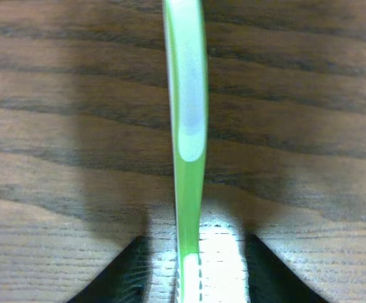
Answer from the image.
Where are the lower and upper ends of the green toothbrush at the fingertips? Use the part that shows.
x=187, y=302 and x=188, y=0
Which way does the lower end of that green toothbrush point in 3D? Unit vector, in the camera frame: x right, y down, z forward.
x=0.00, y=0.96, z=0.29
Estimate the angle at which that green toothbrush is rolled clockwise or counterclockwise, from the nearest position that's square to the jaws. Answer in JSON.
{"direction": "none", "degrees": 0}
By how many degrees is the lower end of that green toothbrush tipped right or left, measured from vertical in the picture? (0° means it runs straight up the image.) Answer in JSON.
{"direction": "none", "degrees": 0}
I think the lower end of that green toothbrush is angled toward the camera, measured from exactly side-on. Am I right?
No
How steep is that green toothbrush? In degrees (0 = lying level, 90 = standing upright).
0°
